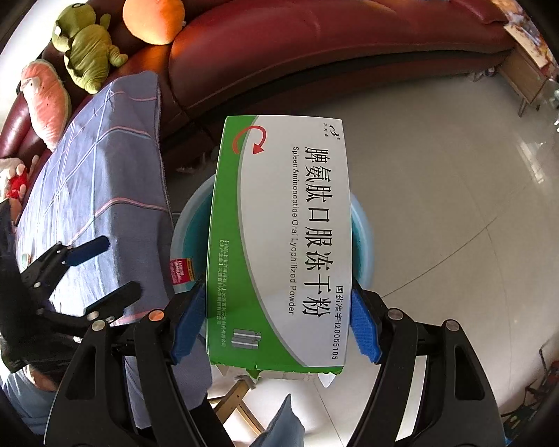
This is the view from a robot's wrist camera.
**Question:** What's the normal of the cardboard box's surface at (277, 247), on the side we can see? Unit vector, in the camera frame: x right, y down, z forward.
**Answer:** [-0.08, -0.20, -0.98]

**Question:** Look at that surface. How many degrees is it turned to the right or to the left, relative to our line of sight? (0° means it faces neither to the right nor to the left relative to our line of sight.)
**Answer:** 5 degrees left

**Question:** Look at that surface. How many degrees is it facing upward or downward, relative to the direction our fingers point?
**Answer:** 27 degrees up

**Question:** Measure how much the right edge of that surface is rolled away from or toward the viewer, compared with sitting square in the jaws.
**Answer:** 6 degrees toward

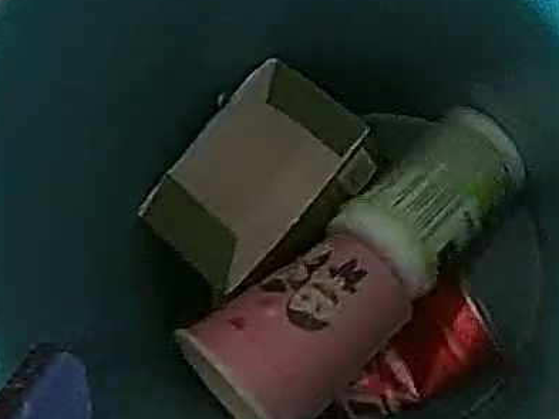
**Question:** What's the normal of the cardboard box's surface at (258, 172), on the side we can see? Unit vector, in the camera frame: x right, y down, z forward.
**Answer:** [-0.12, -0.17, -0.98]

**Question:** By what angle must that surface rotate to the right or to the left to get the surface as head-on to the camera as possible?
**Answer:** Turn it 8 degrees right

